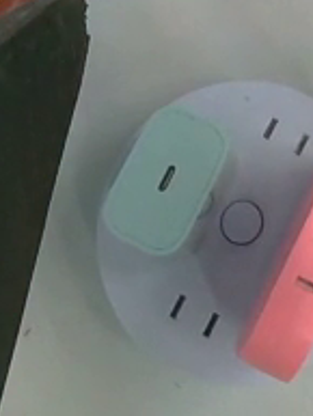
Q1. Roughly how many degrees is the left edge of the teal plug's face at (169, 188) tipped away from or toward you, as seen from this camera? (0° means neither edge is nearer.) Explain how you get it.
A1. Normal (right, down, forward): x=-0.11, y=-0.09, z=-0.99
Result: 5° away from me

